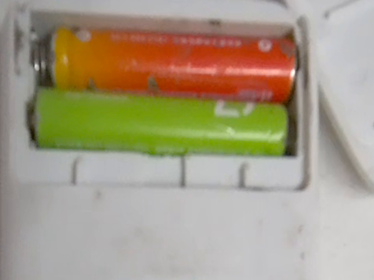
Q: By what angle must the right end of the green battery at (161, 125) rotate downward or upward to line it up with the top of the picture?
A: turn it upward by 4 deg
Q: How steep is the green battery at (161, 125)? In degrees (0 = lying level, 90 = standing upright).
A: 6 deg
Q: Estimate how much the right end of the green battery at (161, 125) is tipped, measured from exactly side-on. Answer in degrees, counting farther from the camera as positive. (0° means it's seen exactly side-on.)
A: 2
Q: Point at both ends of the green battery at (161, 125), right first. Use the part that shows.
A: (288, 133) and (32, 117)
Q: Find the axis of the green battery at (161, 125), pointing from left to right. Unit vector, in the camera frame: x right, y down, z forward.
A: x=0.99, y=0.06, z=0.09
